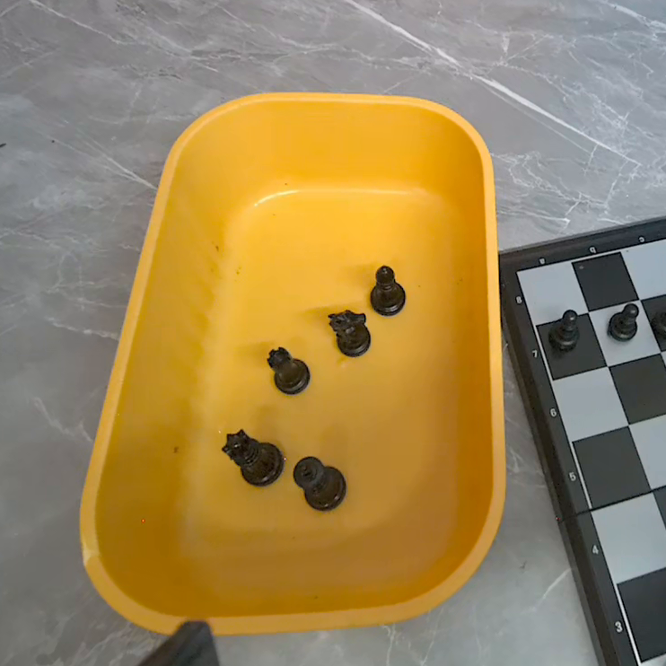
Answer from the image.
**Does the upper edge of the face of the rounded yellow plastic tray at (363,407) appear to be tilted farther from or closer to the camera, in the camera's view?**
farther from the camera

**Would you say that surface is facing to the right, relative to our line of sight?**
nope

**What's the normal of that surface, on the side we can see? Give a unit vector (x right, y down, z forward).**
(-0.18, -0.43, -0.88)

